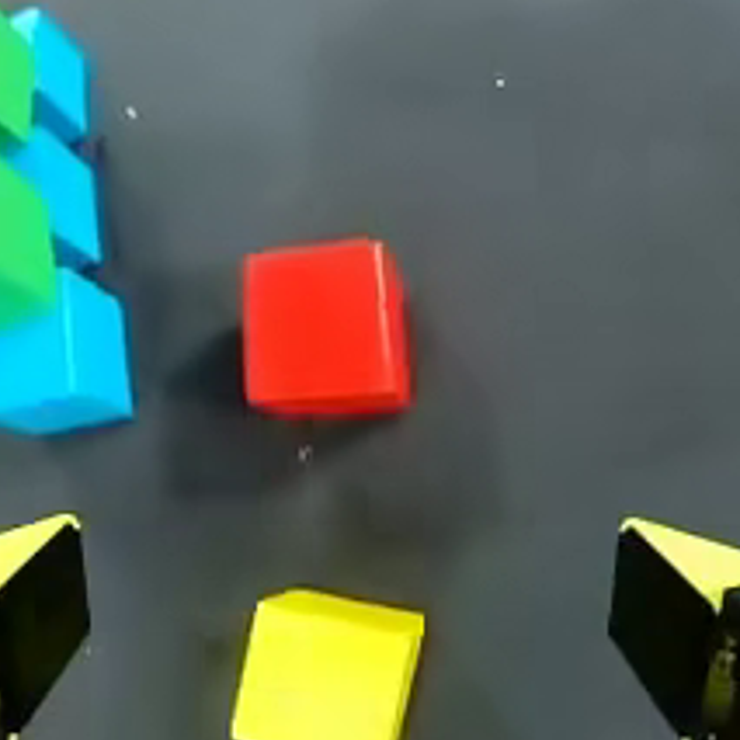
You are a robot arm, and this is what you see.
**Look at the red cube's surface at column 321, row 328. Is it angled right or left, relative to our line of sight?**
left

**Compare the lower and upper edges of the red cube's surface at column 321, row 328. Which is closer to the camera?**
the lower edge

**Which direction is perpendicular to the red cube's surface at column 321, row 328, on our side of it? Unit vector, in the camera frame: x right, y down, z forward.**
(-0.16, -0.18, -0.97)

